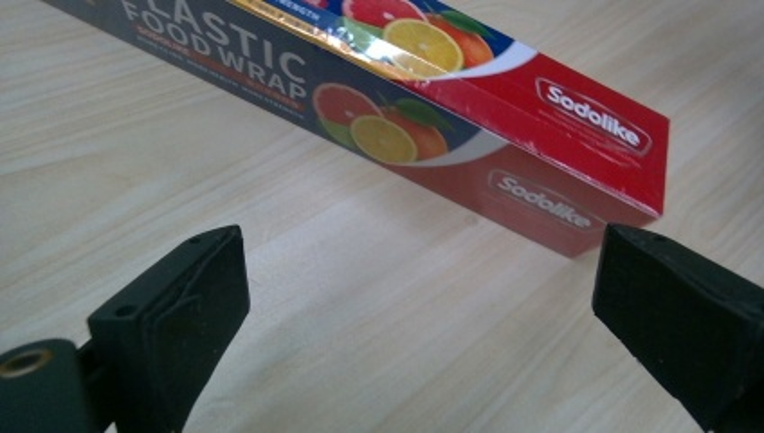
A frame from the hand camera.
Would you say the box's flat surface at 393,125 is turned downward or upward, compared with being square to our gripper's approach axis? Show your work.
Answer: Normal (right, down, forward): [-0.38, 0.78, -0.50]
Fingers: [0.00, -0.30, 0.95]
Result: downward
